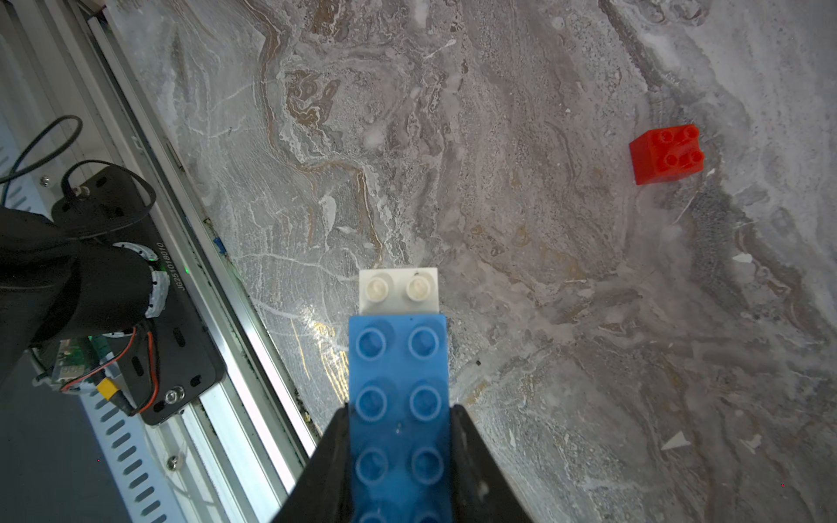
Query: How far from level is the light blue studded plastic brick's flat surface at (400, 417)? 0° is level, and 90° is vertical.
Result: 6 deg
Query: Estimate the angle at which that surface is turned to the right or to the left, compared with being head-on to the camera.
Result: To the right by 1 deg
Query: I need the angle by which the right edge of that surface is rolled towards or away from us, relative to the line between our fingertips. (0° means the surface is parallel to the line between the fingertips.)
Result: Away from us by 2 deg
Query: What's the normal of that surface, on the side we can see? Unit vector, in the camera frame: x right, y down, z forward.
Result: x=0.08, y=-0.13, z=-0.99
